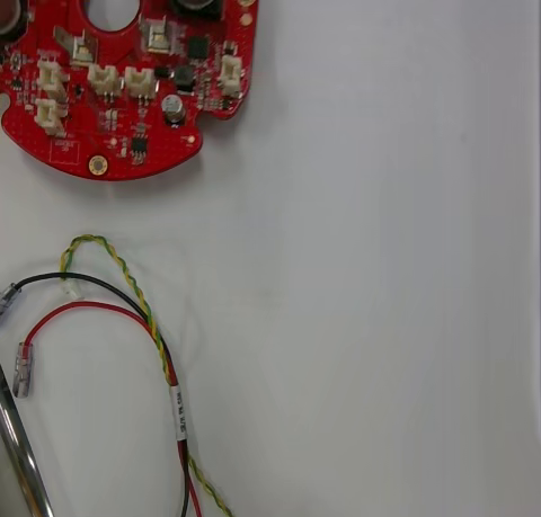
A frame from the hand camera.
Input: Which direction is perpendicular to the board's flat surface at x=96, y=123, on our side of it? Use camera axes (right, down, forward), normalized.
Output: [-0.02, -0.12, -0.99]
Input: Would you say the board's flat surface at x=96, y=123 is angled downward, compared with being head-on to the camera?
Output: no
